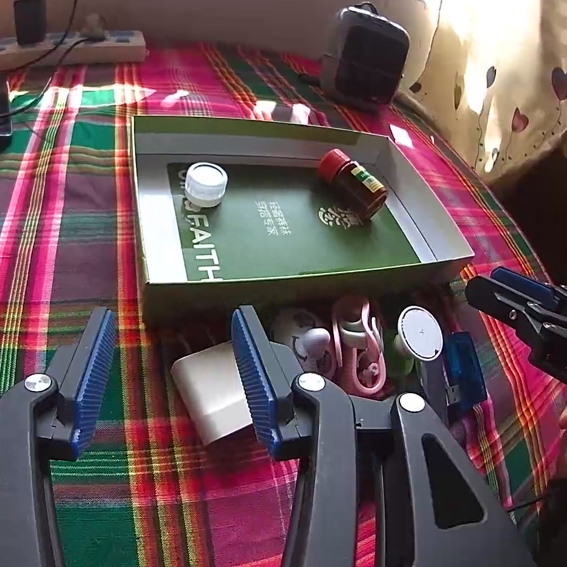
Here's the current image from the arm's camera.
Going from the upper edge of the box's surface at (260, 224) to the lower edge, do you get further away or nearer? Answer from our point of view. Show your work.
Normal (right, down, forward): (0.35, -0.55, -0.76)
Result: Nearer.
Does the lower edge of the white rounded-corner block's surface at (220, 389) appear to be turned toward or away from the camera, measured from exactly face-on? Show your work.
Normal (right, down, forward): (0.35, -0.57, -0.74)
Result: Toward the camera.
